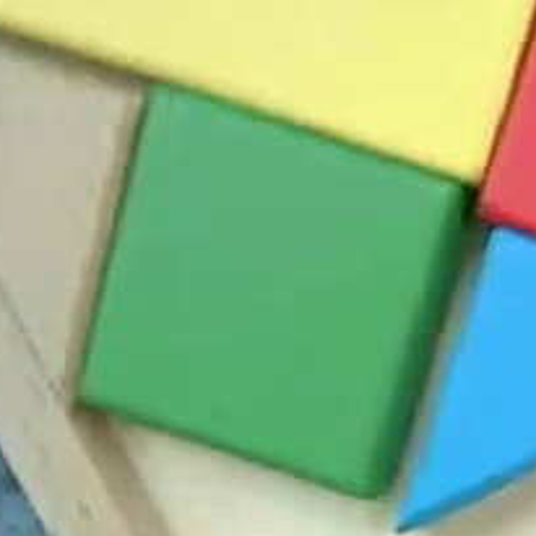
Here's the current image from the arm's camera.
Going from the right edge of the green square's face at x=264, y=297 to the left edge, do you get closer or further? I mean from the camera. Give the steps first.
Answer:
Normal (right, down, forward): [-0.41, -0.09, -0.91]
Result: further
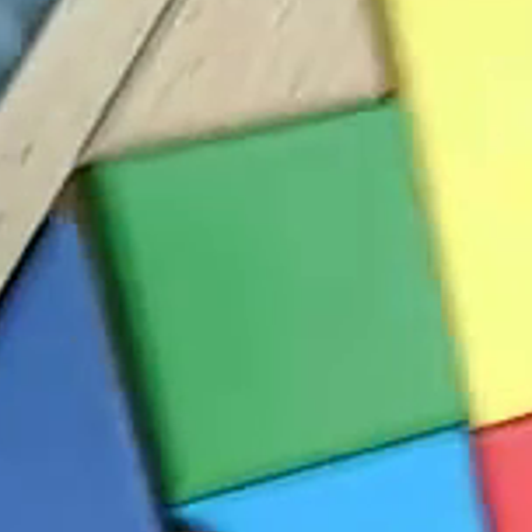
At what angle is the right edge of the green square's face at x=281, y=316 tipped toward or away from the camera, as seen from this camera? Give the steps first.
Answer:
Normal (right, down, forward): [0.35, -0.10, -0.93]
Result: 21 deg away from the camera
